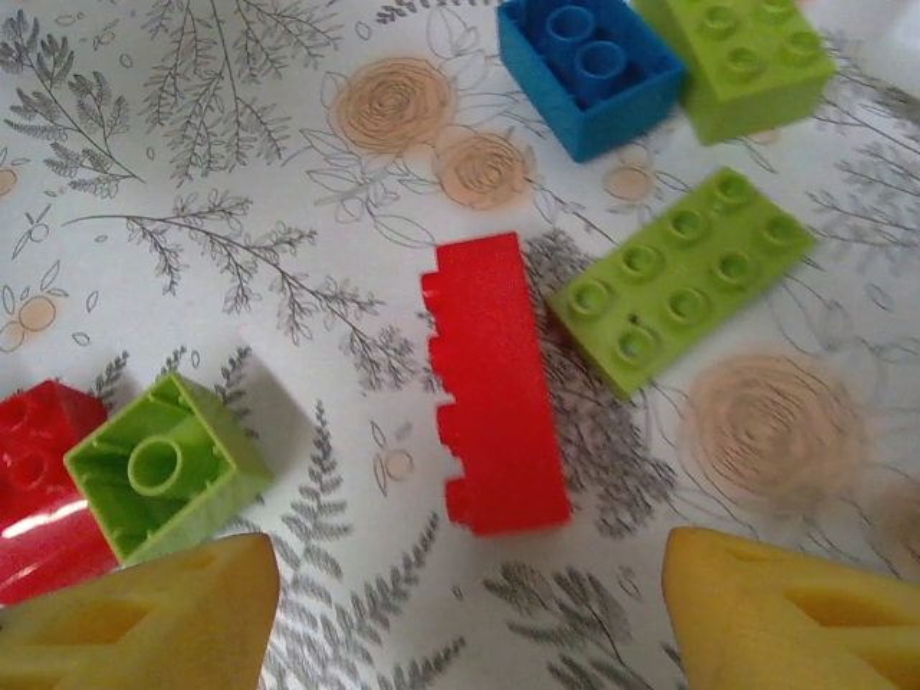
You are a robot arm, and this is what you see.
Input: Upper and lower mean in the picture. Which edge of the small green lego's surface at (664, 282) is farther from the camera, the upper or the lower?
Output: Upper
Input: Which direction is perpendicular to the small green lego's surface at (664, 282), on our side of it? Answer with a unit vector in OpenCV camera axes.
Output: [-0.12, -0.32, -0.94]
